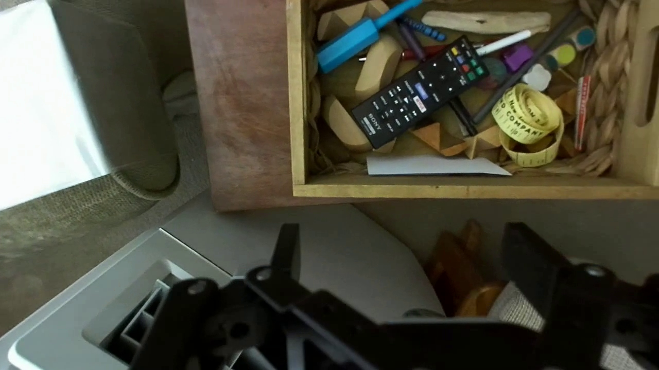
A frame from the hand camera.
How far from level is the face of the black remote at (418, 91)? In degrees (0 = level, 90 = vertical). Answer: 3°.
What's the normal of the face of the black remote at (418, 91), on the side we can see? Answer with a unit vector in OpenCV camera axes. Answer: (-0.07, 0.21, -0.97)
